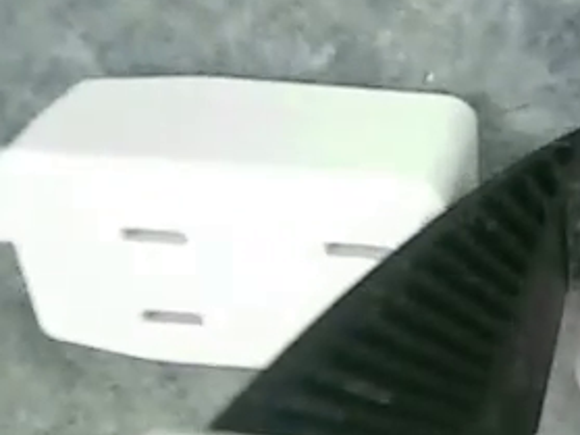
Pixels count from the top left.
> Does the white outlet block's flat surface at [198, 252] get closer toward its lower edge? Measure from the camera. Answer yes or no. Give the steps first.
Normal (right, down, forward): (-0.29, 0.63, -0.72)
Result: no
